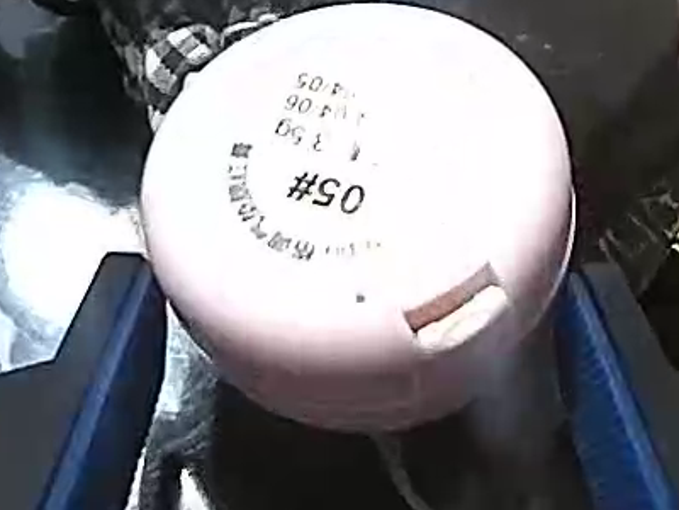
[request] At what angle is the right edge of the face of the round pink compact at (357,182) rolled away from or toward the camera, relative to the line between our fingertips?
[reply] 4 degrees toward.
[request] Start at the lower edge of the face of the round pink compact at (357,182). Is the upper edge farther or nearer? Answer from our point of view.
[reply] Farther.
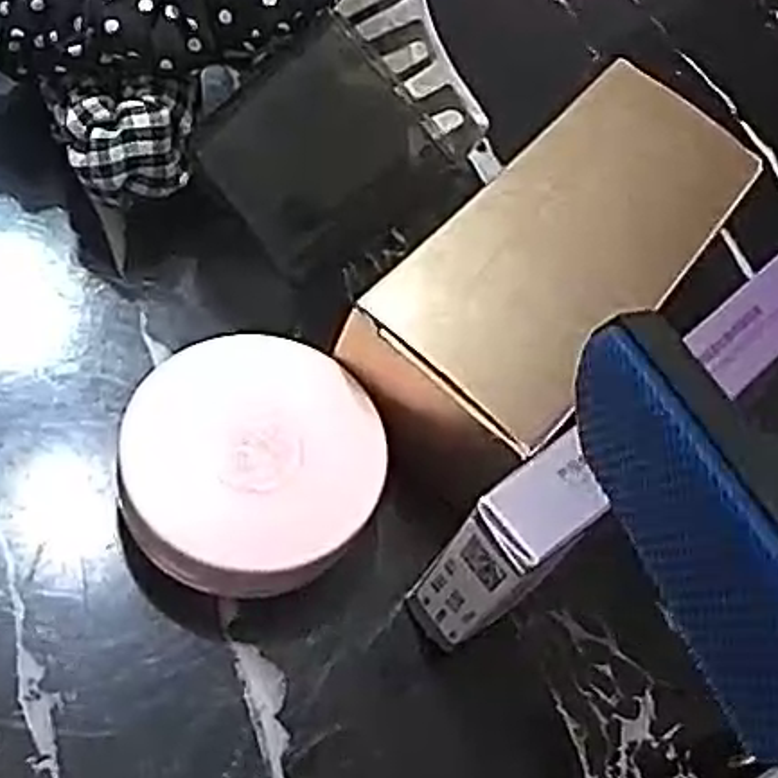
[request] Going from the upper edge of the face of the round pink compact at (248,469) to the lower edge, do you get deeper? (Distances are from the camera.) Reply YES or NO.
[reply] NO
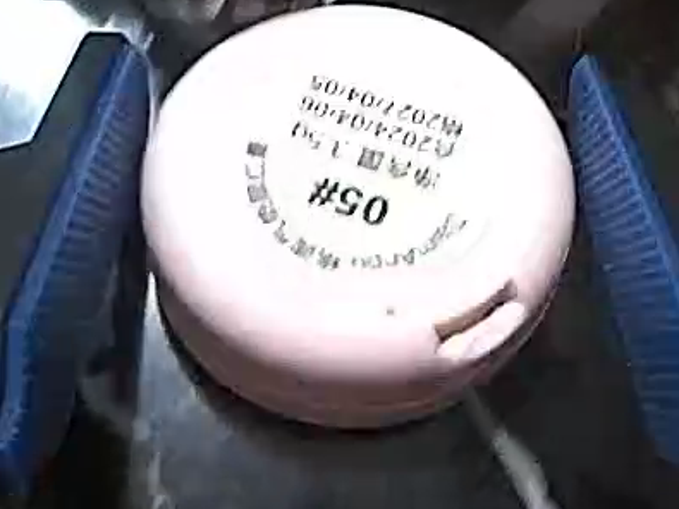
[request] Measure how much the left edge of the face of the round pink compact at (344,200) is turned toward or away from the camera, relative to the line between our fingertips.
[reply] 2 degrees toward.
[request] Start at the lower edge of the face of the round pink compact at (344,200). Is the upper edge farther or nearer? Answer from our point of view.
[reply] Farther.
